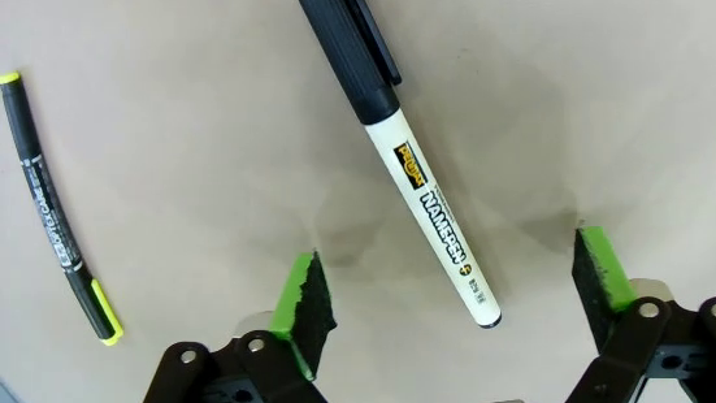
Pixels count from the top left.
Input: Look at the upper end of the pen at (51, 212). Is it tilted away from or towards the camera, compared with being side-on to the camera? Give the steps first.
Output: Ends: upper (9, 72); lower (115, 343)
Axis, lower to upper (right, down, forward): x=-0.10, y=-0.85, z=-0.51
Result: towards
